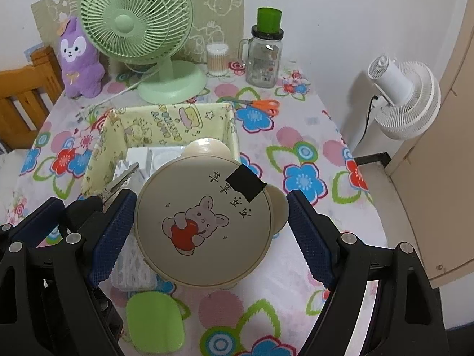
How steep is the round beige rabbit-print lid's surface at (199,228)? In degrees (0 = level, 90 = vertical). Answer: 21°.
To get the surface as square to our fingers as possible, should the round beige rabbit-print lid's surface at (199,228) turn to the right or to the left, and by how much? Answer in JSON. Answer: {"turn": "right", "degrees": 3}
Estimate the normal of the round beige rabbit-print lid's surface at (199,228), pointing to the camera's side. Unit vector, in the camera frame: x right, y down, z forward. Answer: x=0.06, y=-0.18, z=-0.98
